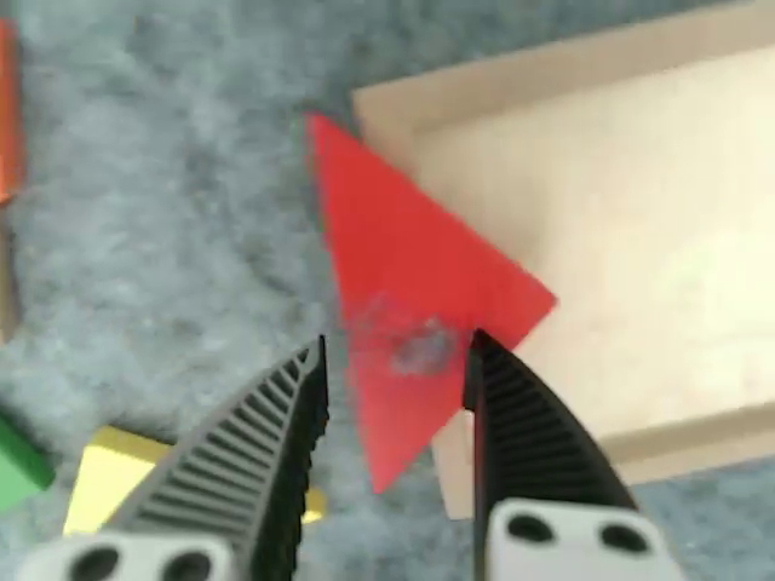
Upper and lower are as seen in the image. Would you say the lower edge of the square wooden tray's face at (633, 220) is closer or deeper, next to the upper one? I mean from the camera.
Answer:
deeper
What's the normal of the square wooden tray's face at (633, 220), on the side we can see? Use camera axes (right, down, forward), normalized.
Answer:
x=0.05, y=0.40, z=-0.92
